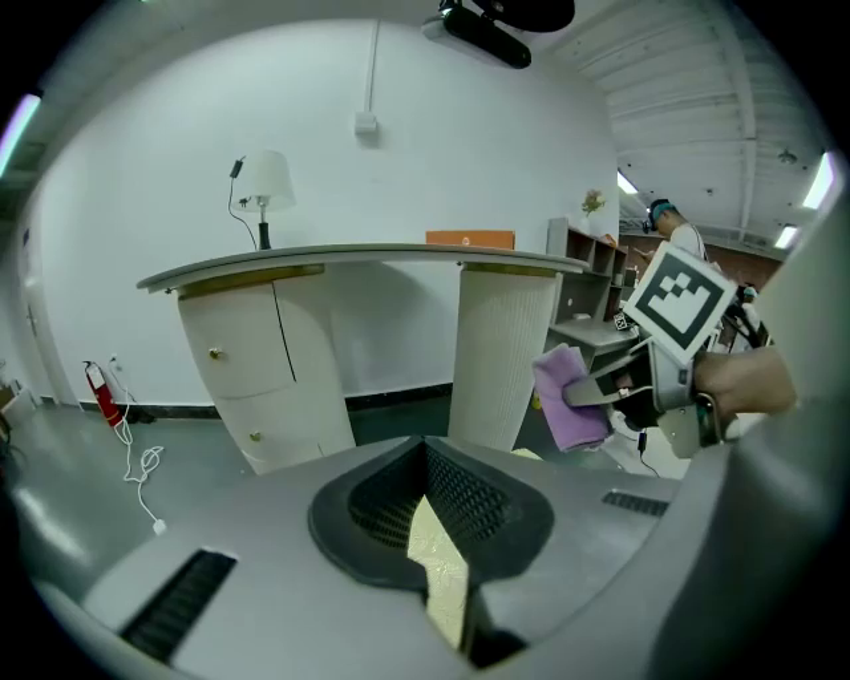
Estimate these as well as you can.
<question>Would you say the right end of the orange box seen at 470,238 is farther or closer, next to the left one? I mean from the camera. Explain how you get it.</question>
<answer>Ends: right 515,240; left 426,238
Axis, left to right (right, down, forward): x=0.92, y=0.17, z=-0.36
Result: Closer.</answer>
